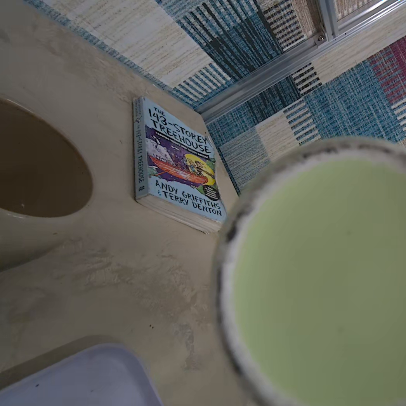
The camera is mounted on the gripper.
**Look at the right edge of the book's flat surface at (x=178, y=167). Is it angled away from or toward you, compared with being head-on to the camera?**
Away.

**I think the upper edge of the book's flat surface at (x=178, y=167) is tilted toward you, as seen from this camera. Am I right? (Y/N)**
N

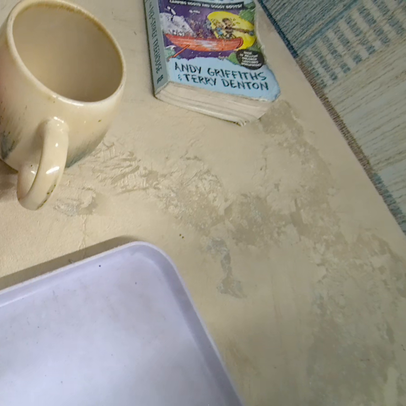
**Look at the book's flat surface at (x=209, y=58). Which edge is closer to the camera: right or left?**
Left.

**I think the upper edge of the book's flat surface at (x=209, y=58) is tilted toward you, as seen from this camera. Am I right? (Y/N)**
N

